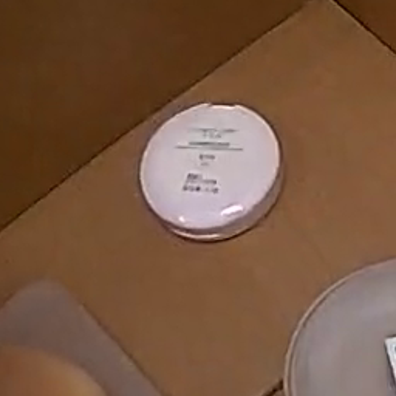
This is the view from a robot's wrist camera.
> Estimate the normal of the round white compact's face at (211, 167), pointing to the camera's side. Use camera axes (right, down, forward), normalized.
[-0.25, -0.42, -0.87]
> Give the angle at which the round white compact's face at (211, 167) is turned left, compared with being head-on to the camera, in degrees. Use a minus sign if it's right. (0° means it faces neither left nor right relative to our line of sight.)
15
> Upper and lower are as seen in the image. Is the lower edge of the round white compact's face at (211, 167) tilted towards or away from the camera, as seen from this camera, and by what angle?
towards by 27 degrees
